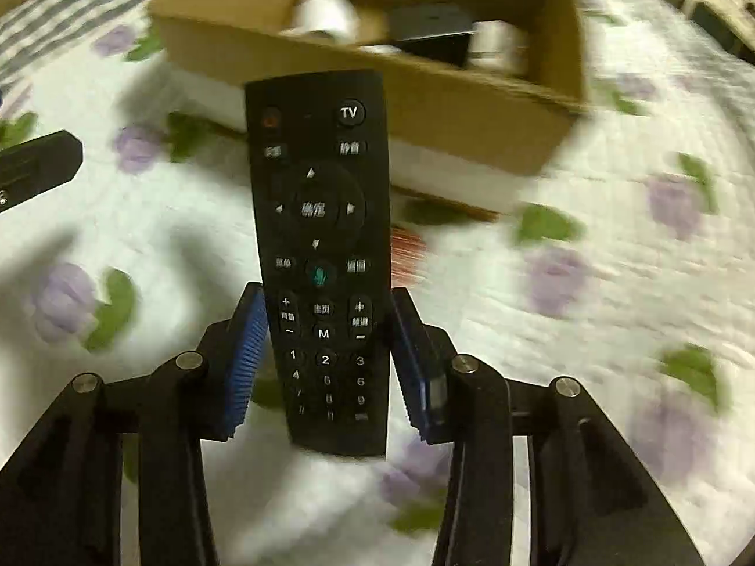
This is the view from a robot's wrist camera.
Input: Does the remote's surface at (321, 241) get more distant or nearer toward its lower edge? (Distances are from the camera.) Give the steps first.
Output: Normal (right, down, forward): x=-0.01, y=0.39, z=-0.92
Result: More distant.
